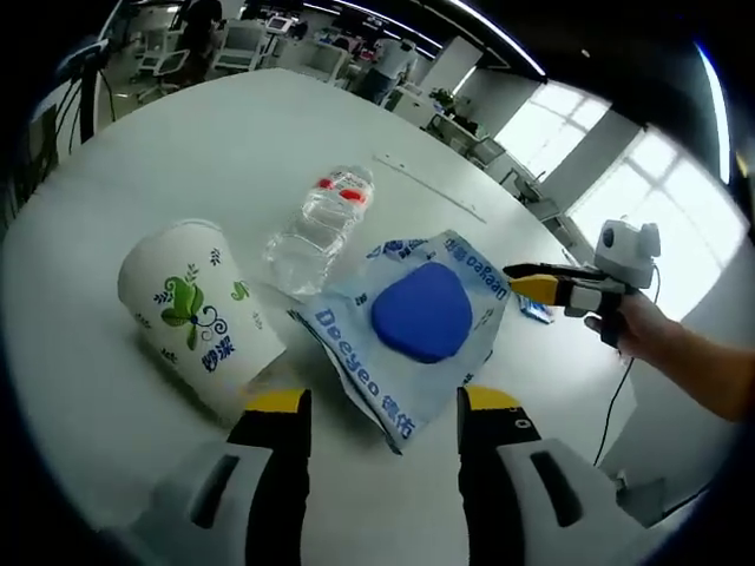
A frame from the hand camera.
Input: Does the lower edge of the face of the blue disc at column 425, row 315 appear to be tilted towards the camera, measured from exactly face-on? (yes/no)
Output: yes
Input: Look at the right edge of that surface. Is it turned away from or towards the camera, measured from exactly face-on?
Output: away
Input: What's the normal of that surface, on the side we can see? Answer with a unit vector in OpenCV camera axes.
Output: [0.45, -0.53, -0.72]
